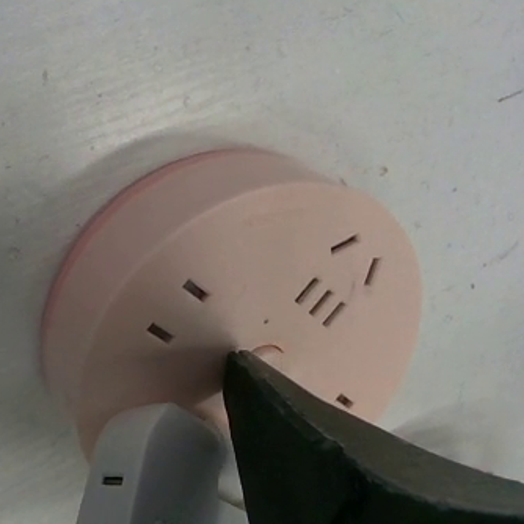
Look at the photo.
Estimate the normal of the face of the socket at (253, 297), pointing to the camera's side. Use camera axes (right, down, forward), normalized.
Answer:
[0.52, 0.41, -0.75]
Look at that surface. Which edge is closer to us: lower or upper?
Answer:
the upper edge
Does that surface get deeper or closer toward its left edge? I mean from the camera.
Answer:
closer
